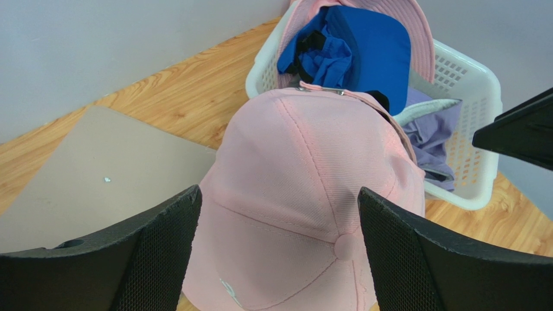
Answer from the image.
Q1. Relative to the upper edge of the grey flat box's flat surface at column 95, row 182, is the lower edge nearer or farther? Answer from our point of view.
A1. nearer

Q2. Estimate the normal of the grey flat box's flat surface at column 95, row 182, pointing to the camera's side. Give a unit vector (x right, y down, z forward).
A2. (0.13, -0.42, -0.90)

